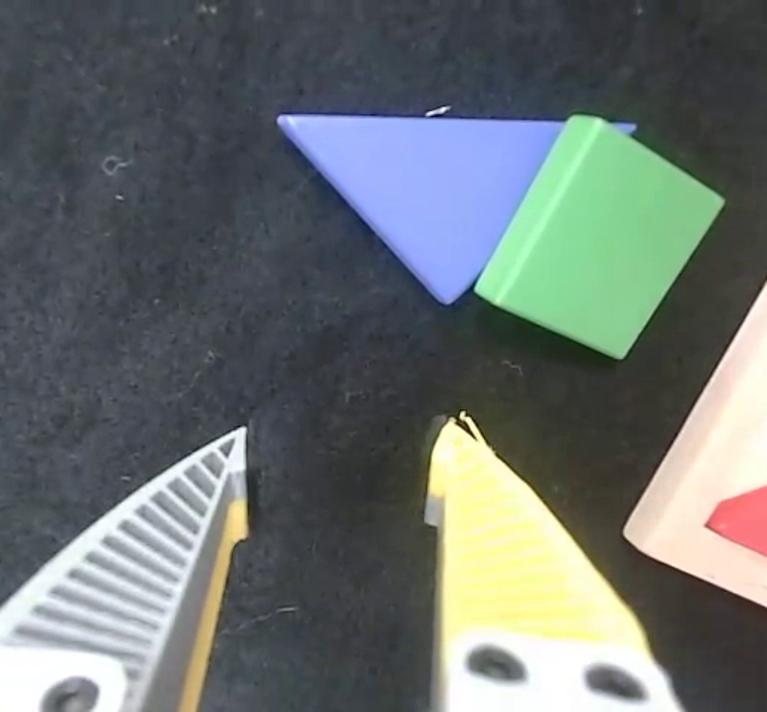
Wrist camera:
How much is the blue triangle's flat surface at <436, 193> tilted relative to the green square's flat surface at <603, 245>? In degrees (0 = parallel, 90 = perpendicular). 8 degrees
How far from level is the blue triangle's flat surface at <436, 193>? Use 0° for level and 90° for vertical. 2 degrees
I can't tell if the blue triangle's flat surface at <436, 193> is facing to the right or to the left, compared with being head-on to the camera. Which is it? Right
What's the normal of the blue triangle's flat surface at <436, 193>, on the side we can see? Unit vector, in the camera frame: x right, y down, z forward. [0.11, 0.23, -0.97]
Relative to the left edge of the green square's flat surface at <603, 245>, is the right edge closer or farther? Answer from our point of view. Farther
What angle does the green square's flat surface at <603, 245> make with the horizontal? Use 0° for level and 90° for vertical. 7 degrees
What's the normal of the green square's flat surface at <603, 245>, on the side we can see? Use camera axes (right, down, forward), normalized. [0.23, 0.30, -0.93]
